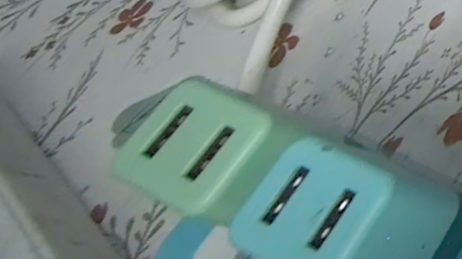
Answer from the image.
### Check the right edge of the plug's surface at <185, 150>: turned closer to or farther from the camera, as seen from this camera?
closer

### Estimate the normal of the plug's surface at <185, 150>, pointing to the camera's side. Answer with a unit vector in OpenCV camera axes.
[-0.63, -0.35, -0.69]

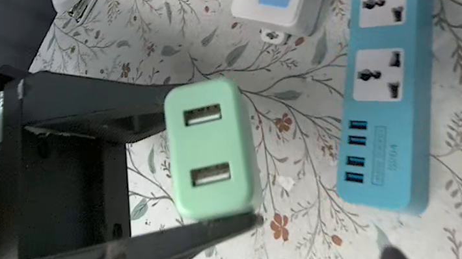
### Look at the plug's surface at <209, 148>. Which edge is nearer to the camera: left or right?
right

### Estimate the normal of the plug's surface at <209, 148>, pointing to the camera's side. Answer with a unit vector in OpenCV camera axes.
[-0.12, -0.15, -0.98]

